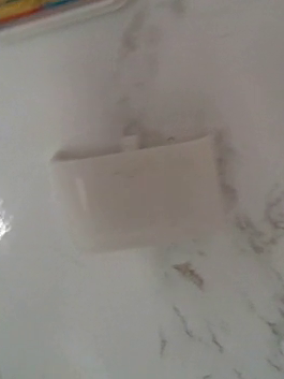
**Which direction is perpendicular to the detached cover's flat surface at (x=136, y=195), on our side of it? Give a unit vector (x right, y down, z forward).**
x=-0.03, y=0.40, z=-0.92

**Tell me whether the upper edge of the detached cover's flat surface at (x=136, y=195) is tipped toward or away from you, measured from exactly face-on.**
Toward me

